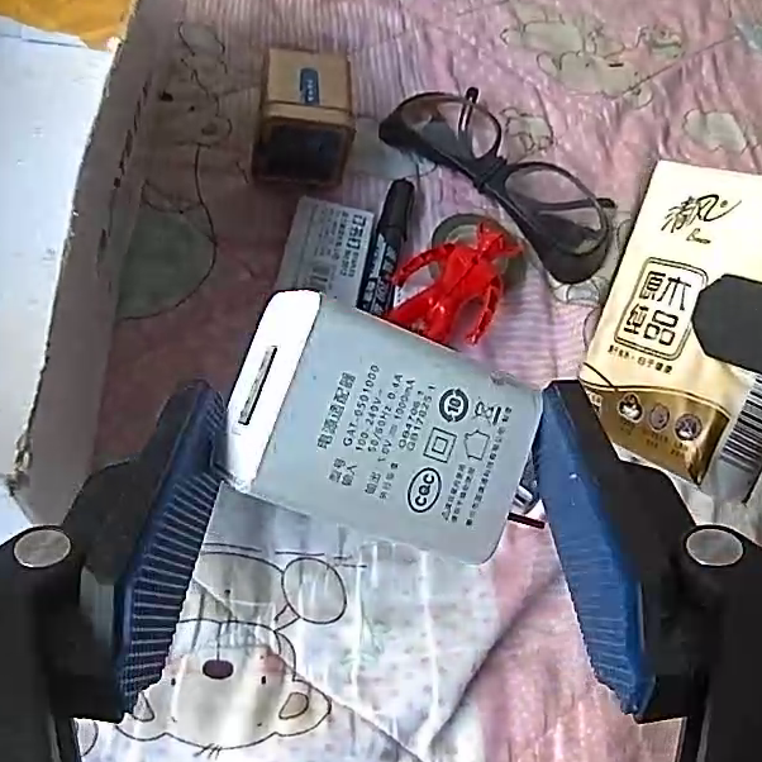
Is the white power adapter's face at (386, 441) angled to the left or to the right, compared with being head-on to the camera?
Right.

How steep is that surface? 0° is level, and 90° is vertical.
34 degrees.

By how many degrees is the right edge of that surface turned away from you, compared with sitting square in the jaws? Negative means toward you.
23

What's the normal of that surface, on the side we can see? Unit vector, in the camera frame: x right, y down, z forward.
(0.41, 0.09, -0.91)

